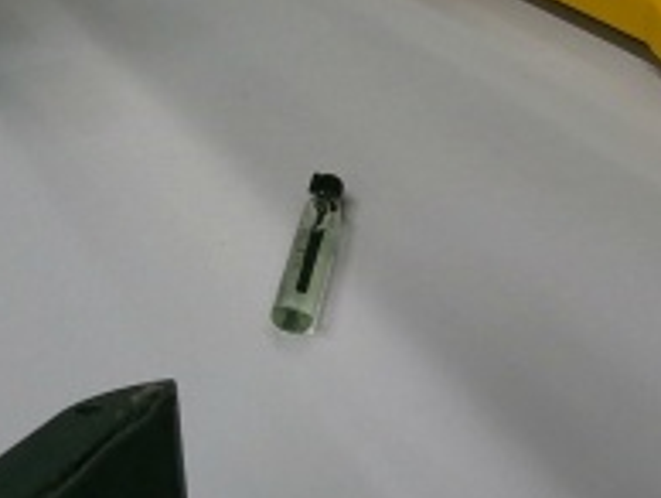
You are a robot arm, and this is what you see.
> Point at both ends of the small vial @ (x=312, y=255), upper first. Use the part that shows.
(x=334, y=176) and (x=291, y=333)
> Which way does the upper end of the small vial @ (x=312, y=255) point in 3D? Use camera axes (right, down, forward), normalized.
x=0.19, y=-0.71, z=0.68
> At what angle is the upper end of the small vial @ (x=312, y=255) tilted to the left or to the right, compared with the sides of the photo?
15 degrees to the right
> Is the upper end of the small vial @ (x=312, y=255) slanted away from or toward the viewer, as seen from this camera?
away from the viewer
